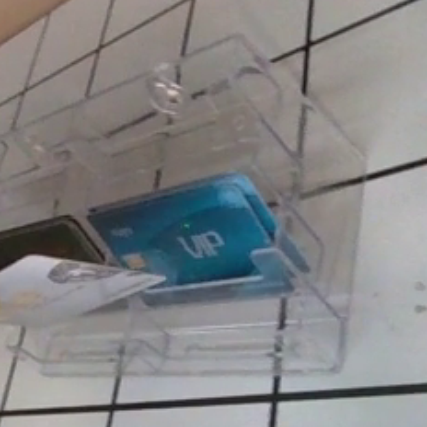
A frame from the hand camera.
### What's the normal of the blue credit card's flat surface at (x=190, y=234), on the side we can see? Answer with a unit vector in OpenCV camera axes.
(-0.42, 0.58, -0.70)

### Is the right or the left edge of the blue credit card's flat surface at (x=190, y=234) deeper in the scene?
left

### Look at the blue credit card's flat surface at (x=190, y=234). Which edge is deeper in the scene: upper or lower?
lower

